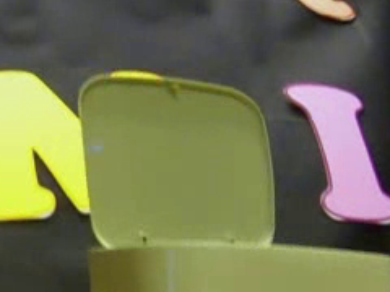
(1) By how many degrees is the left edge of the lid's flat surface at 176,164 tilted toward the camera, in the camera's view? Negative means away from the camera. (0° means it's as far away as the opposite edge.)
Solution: 21
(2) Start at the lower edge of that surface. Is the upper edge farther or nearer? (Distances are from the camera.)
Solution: Farther.
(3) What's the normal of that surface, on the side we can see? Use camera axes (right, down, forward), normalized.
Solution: [0.38, -0.23, -0.90]
